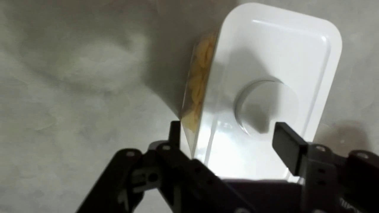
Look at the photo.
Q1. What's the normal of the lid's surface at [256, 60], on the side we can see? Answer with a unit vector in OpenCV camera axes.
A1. x=0.16, y=0.25, z=-0.95

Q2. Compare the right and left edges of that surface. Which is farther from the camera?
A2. Right.

